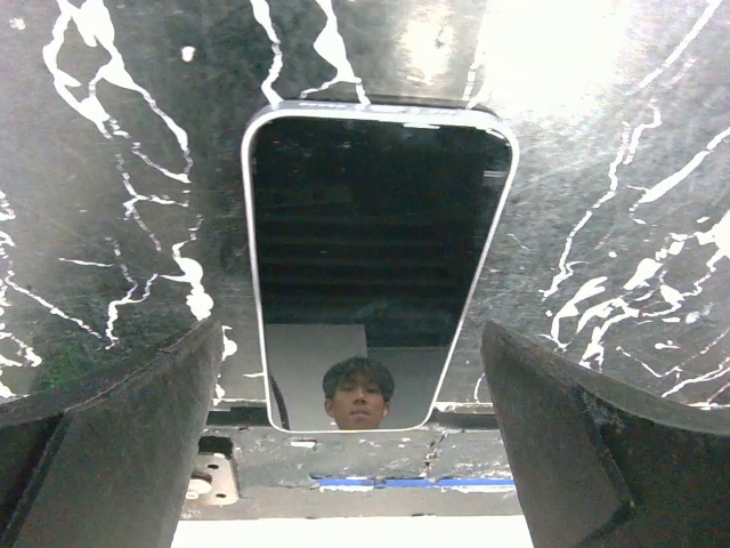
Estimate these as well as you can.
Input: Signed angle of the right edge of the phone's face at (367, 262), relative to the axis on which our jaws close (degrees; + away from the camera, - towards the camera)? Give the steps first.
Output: Normal (right, down, forward): x=0.04, y=0.66, z=-0.75
Line between the fingertips: x=1.00, y=0.01, z=0.02
Result: 2
